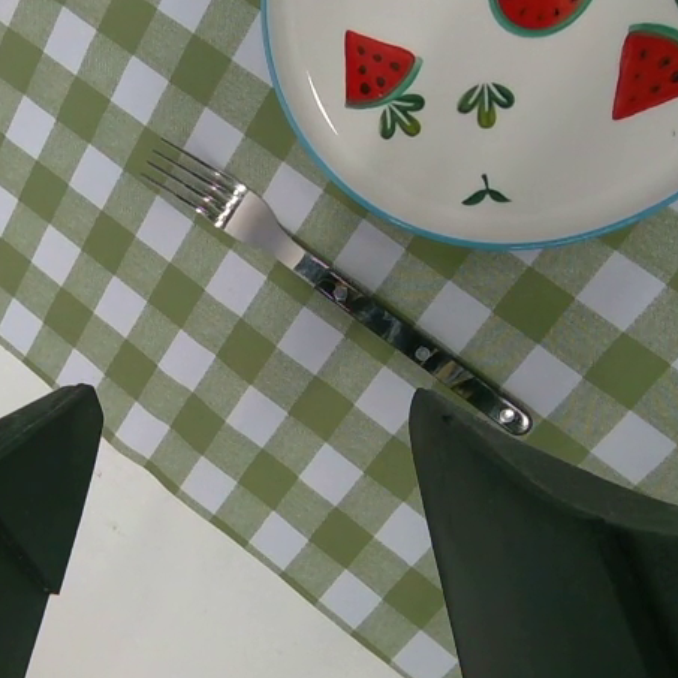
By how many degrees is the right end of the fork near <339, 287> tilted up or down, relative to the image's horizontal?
down by 37 deg
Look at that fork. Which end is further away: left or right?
left
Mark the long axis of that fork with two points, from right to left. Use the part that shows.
<527, 431> and <156, 148>
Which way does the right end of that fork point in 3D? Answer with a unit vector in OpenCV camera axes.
[0.78, 0.62, -0.09]
